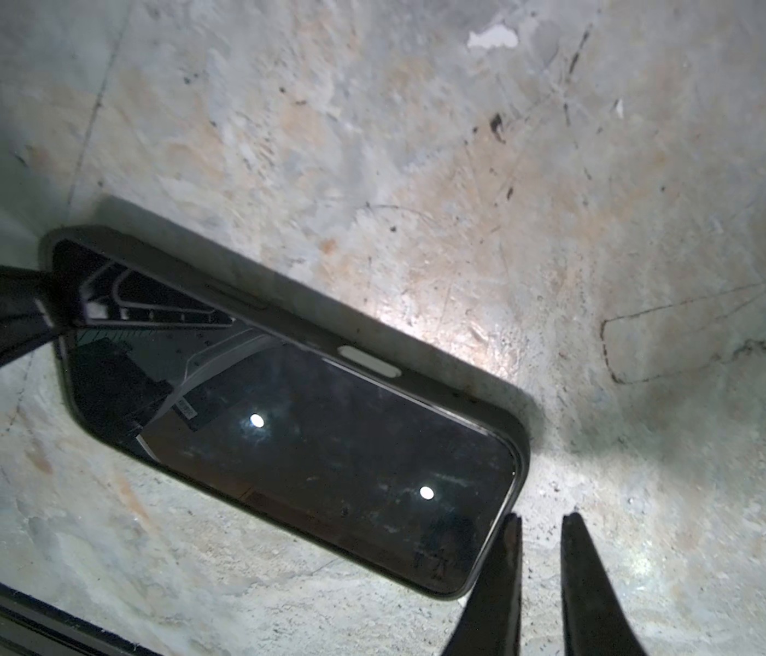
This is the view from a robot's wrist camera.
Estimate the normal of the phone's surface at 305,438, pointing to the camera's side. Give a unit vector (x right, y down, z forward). x=-0.50, y=0.32, z=-0.80
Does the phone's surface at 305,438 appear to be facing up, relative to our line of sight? No.
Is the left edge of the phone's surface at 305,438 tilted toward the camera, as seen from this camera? No.
